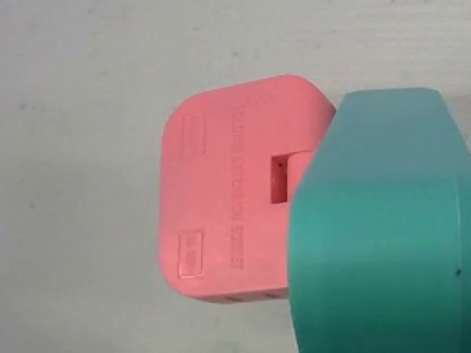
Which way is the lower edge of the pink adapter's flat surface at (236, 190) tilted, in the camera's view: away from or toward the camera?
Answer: toward
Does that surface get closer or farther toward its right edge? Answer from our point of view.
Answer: closer
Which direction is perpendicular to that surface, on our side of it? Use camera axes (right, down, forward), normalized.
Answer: [-0.51, -0.32, -0.80]
